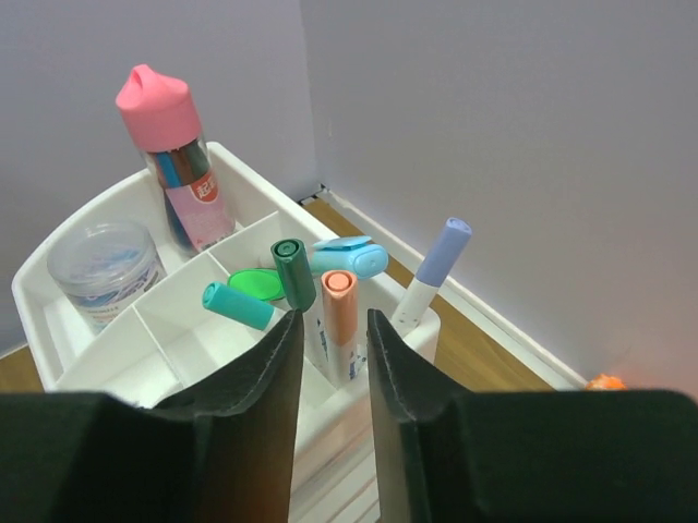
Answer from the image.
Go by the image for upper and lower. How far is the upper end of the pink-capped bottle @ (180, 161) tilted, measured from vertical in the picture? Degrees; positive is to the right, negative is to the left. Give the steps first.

Ends: upper (143, 63); lower (213, 247)
Result: -21

